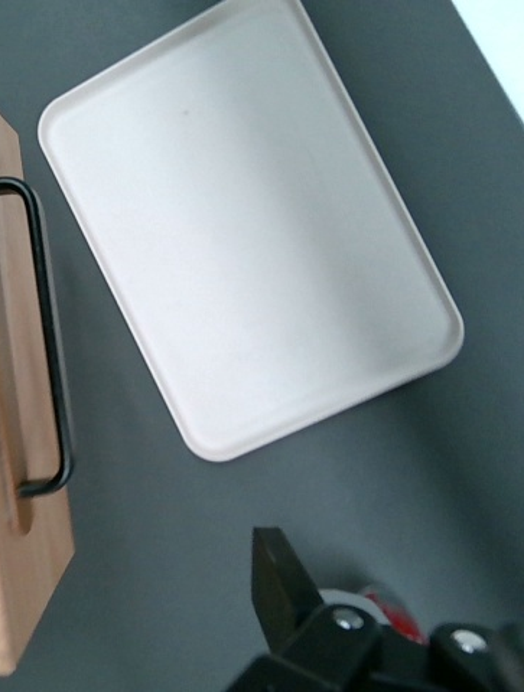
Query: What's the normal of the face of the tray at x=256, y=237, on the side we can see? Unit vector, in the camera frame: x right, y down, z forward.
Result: [0.12, 0.03, -0.99]
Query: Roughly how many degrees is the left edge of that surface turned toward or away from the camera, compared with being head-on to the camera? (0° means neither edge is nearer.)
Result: Toward by 6 deg.
